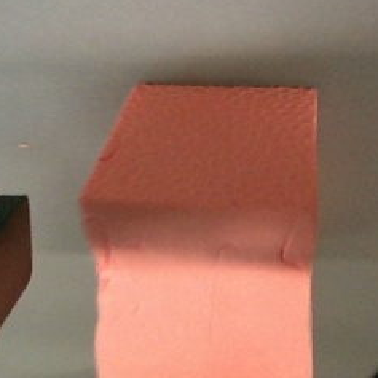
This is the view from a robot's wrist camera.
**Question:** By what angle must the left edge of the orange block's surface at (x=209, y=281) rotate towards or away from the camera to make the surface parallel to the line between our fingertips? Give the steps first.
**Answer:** Normal (right, down, forward): x=-0.19, y=0.54, z=-0.82
Line between the fingertips: x=0.99, y=0.00, z=-0.11
Result: turn it 6 degrees towards the camera

